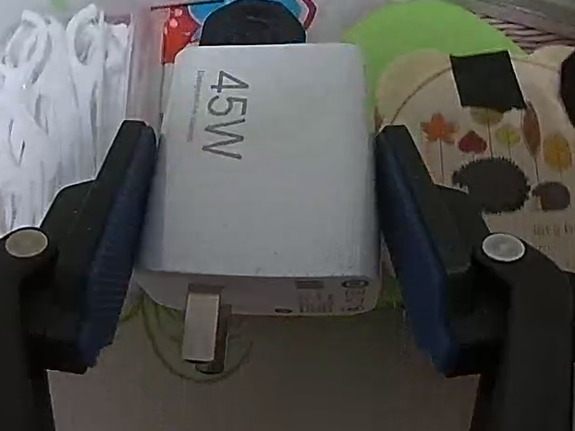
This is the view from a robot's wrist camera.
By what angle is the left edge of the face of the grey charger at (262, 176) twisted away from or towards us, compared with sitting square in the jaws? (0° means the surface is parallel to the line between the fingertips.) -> 4 degrees away
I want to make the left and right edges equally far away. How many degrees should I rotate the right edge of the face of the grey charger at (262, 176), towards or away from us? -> turn it 4 degrees away from us
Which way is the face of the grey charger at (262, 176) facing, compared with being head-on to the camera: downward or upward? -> up
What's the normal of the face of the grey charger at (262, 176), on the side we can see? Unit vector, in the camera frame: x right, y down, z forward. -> [-0.02, -0.38, -0.93]
